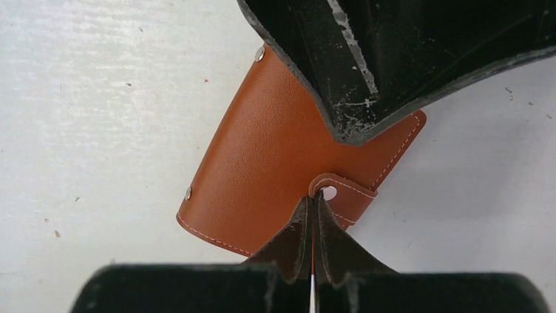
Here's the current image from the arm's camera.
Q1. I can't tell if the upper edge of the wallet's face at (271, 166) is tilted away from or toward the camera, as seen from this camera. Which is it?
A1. Toward.

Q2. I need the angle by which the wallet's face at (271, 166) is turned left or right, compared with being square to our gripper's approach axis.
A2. 6 deg right.

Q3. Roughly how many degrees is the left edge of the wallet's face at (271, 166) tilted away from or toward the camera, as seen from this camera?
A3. 2 deg away.

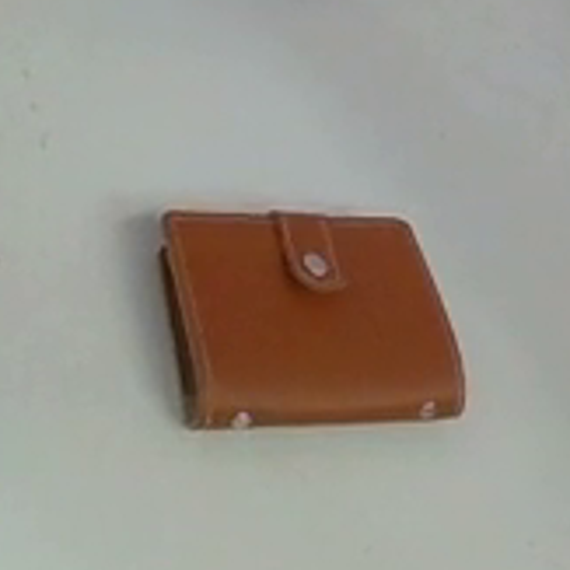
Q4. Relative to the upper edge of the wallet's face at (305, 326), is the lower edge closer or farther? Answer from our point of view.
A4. Closer.

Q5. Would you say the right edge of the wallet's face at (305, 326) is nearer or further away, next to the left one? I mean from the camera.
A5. Further away.

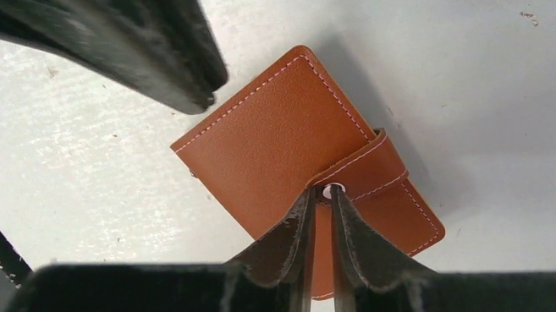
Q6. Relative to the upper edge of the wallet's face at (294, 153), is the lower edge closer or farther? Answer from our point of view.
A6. Farther.

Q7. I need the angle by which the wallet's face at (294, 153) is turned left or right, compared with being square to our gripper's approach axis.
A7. 7 deg left.

